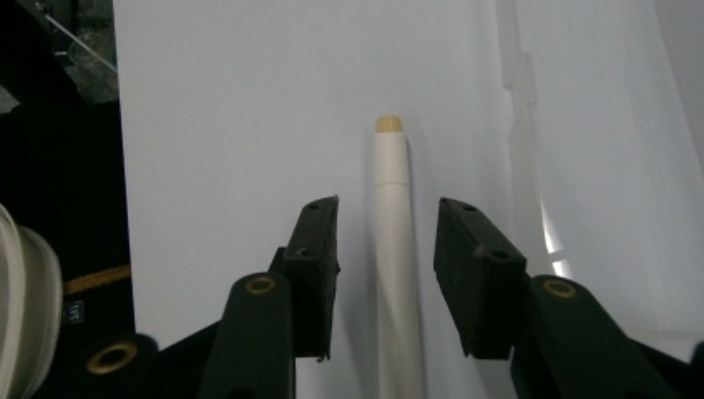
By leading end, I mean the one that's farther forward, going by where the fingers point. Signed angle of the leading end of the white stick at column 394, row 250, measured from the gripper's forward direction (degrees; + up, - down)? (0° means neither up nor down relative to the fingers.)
52

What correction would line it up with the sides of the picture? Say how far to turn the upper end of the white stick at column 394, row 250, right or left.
turn it 3° right

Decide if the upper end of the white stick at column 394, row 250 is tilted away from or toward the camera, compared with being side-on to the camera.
away

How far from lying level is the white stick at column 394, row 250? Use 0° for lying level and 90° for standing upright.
0°

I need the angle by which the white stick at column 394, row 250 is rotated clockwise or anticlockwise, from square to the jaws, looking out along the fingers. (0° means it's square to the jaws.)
0°

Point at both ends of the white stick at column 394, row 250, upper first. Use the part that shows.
column 388, row 116 and column 401, row 398

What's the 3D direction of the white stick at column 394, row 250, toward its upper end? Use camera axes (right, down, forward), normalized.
[0.00, -0.94, 0.34]

